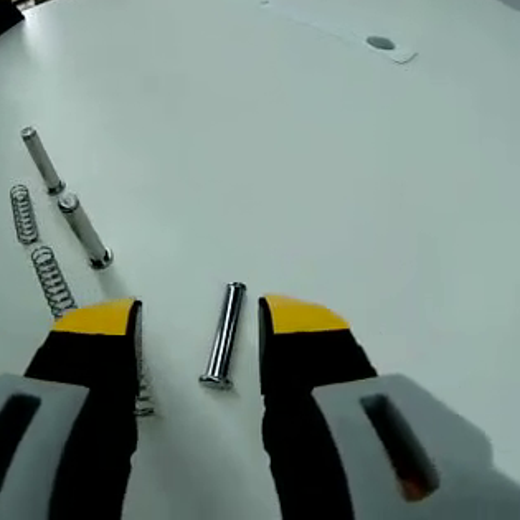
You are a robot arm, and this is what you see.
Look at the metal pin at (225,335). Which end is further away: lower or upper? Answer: The upper end
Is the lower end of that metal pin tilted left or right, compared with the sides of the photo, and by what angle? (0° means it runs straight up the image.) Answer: 12 degrees left
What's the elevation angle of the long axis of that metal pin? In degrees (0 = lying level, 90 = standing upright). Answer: 1 degree
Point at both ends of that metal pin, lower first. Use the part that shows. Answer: (213,387) and (236,282)
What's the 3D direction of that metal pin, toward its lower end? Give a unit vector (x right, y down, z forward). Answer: [-0.11, 0.85, -0.51]
